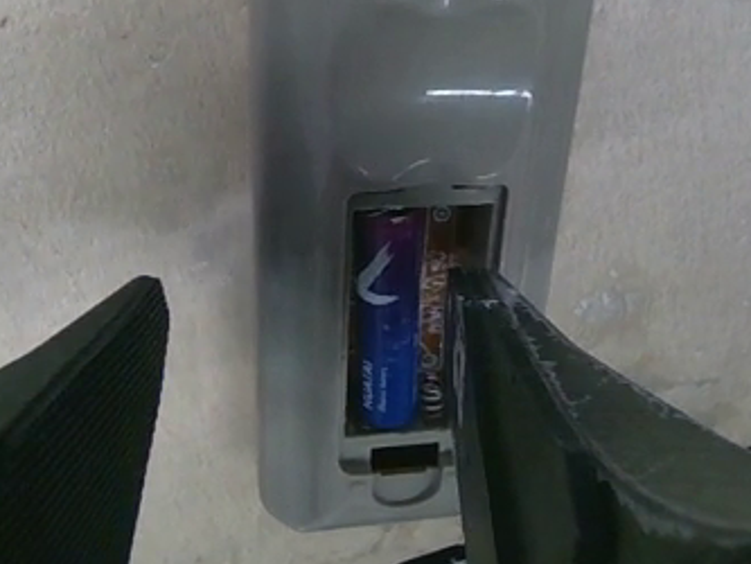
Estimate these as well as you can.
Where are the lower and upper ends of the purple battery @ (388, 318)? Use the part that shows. (387, 429) and (388, 210)
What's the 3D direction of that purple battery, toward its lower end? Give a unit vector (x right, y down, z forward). (0.00, 0.80, 0.60)
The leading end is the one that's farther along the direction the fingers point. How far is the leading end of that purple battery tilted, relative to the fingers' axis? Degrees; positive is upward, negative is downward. 70
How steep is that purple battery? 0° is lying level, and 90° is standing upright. 0°.
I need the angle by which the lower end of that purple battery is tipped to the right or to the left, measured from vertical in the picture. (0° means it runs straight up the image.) 0°.
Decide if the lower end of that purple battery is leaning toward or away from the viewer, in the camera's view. Away.
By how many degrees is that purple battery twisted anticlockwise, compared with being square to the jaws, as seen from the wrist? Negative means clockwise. 1
